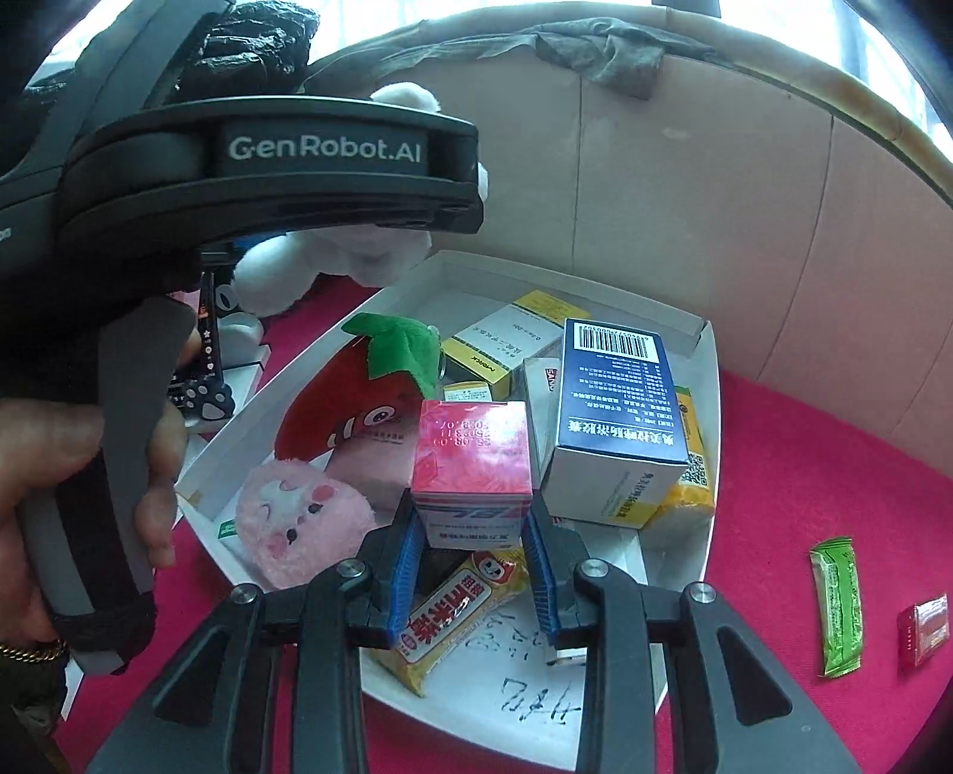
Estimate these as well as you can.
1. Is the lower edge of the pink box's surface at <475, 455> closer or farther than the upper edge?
closer
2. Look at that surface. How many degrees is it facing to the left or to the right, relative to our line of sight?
1° left
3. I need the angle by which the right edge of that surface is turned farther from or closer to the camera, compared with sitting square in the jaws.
2° closer
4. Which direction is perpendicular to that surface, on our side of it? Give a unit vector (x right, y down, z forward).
x=-0.02, y=-0.62, z=-0.79
